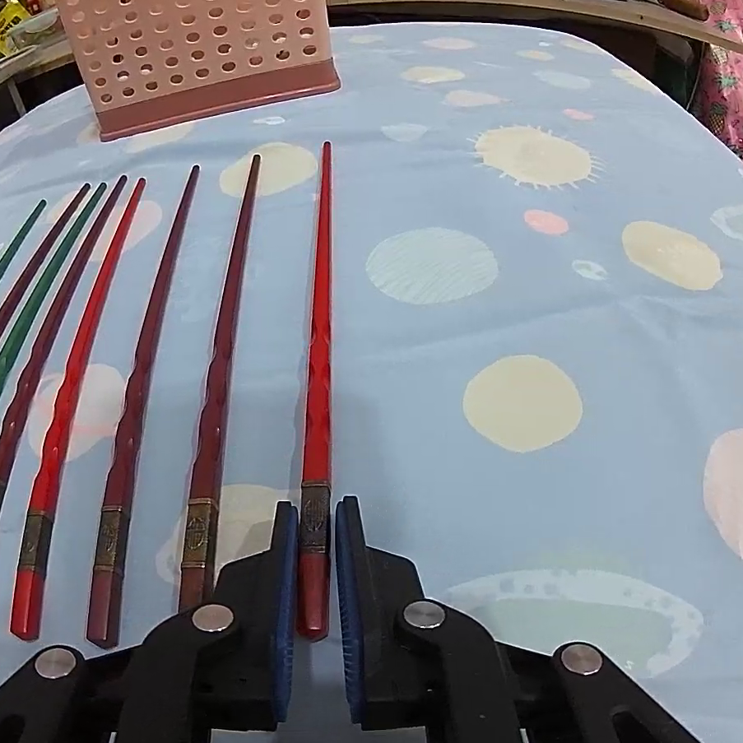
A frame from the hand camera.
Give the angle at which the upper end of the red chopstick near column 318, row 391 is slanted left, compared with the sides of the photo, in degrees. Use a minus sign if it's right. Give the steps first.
Ends: upper column 326, row 142; lower column 310, row 639
Result: -2

